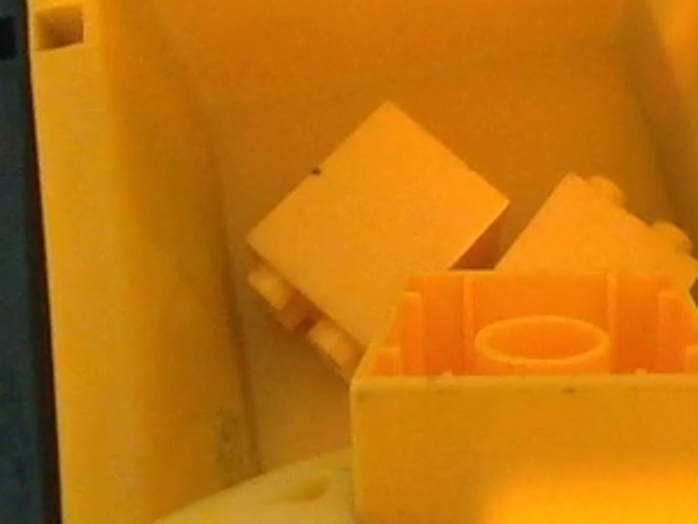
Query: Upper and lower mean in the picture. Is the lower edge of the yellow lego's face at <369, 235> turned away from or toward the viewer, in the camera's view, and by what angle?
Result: toward by 17 degrees
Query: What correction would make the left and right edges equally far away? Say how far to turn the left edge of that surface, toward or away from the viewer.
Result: turn it toward the viewer by 2 degrees
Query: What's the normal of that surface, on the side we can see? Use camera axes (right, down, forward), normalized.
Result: [-0.06, -0.27, -0.96]
